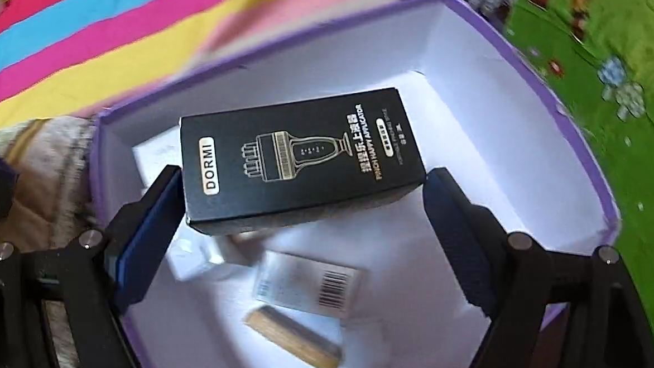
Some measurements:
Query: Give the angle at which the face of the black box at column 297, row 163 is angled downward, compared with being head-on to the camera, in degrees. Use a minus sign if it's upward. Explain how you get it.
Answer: Normal (right, down, forward): [0.14, -0.23, -0.96]
Result: -17
